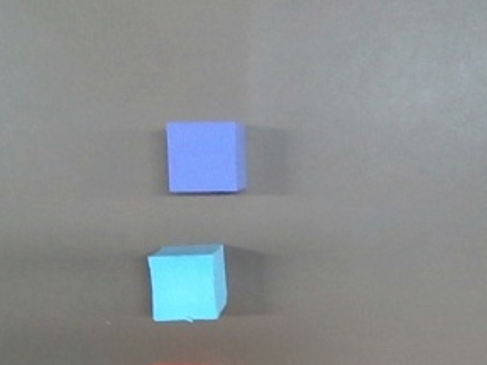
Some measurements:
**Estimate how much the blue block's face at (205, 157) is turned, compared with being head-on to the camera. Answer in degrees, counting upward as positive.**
-2

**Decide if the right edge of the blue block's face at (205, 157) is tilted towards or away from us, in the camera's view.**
towards us

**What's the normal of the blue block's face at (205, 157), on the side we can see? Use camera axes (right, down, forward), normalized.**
x=-0.16, y=0.06, z=-0.98

